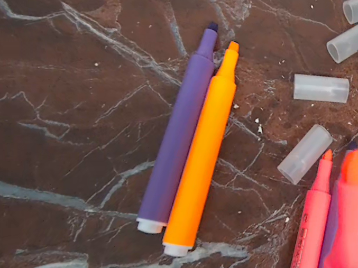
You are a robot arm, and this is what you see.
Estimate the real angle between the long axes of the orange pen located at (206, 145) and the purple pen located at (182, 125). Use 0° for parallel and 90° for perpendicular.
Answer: 1 degree.
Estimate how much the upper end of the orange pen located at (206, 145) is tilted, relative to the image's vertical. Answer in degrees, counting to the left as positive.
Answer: -16
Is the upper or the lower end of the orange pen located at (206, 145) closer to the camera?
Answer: Lower.
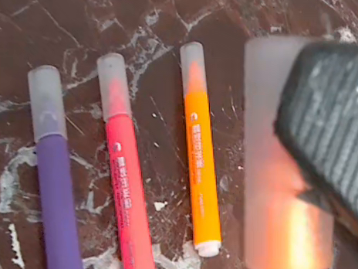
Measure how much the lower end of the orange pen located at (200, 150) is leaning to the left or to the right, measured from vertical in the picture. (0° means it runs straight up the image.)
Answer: Right by 5 degrees.
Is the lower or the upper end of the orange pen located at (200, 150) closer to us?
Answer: Lower.
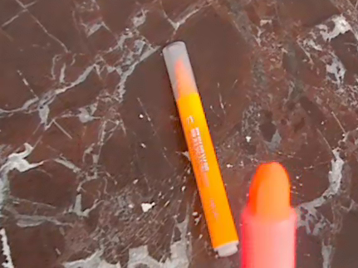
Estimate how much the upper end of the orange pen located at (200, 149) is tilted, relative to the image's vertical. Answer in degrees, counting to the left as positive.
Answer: 15
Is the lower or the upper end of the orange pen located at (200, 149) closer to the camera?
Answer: Lower.
